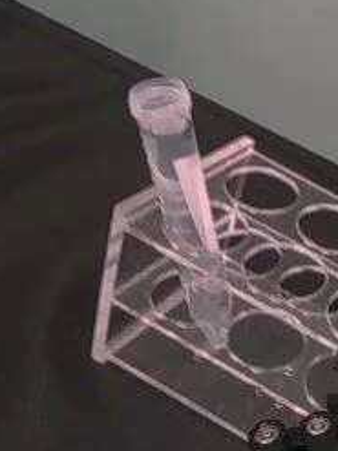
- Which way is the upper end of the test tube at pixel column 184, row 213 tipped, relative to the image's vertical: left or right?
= left
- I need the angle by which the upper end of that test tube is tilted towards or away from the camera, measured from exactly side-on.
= towards by 36°
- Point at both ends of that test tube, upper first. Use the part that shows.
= column 147, row 79 and column 222, row 347
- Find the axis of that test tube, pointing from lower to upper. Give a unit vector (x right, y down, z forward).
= (-0.24, -0.78, -0.58)
